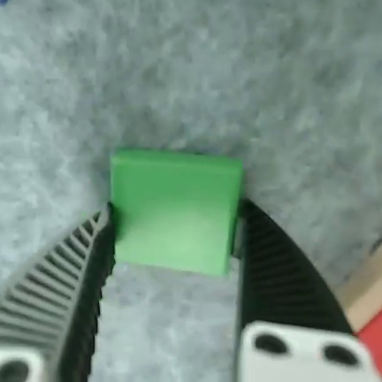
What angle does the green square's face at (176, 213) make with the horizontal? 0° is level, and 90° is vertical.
10°
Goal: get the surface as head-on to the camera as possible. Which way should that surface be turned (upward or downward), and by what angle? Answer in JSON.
{"turn": "up", "degrees": 29}
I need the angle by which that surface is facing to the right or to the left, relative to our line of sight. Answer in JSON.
{"direction": "left", "degrees": 5}
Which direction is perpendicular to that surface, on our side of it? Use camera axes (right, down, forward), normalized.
(-0.05, 0.44, -0.90)
